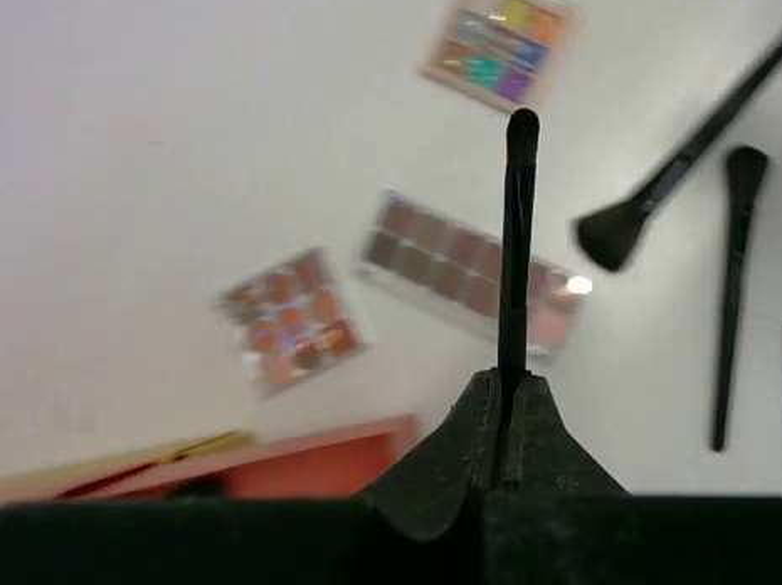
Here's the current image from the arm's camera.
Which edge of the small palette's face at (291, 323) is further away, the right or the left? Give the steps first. Normal (right, down, forward): [-0.28, -0.02, -0.96]
Result: Left.
